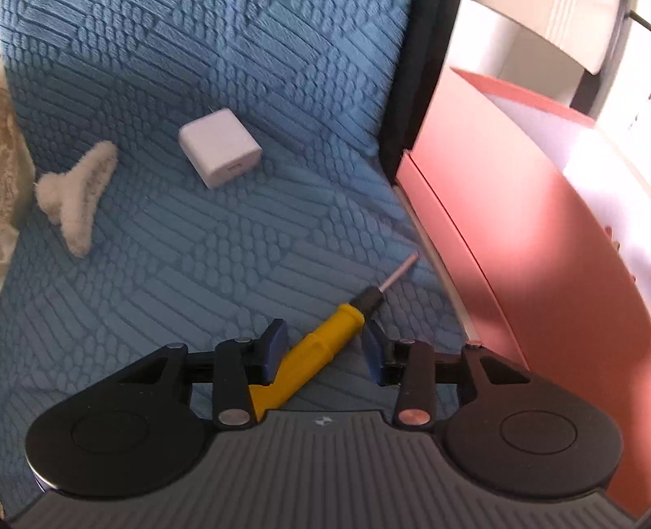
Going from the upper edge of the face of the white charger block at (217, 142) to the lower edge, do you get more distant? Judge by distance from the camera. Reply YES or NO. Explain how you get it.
Normal (right, down, forward): [0.35, -0.26, -0.90]
Result: NO

